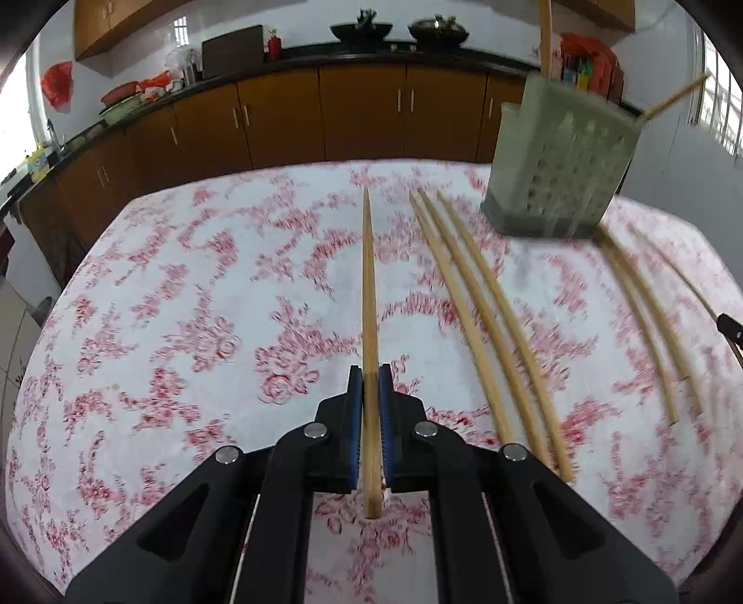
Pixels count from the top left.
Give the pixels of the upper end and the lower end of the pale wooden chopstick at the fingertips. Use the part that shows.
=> x=367, y=186 and x=373, y=518
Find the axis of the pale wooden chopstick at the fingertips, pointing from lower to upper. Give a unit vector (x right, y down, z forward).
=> [-0.02, -0.72, 0.69]
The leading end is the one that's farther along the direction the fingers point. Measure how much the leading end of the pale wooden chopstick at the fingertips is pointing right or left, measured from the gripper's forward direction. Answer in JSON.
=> {"direction": "left", "degrees": 1}
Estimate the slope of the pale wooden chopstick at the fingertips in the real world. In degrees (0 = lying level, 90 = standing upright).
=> 4 degrees
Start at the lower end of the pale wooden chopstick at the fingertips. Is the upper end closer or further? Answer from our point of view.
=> further
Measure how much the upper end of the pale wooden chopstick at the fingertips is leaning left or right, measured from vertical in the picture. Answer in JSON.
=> {"direction": "left", "degrees": 1}
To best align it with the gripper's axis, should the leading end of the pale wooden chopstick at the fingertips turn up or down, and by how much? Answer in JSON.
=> {"turn": "down", "degrees": 31}
